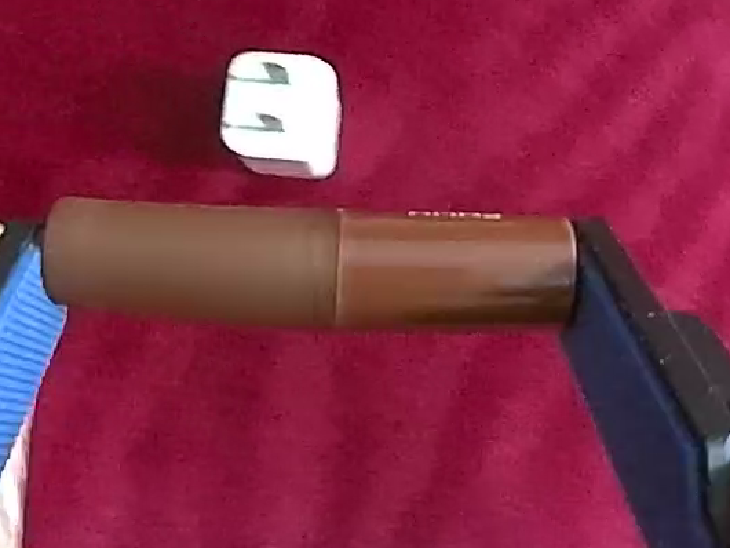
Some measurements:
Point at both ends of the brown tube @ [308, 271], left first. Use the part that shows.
[39, 250] and [577, 273]
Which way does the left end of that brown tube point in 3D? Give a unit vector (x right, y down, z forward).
[-1.00, -0.03, 0.02]
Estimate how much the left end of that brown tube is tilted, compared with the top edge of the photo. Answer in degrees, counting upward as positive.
3
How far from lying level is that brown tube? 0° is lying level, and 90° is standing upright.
3°
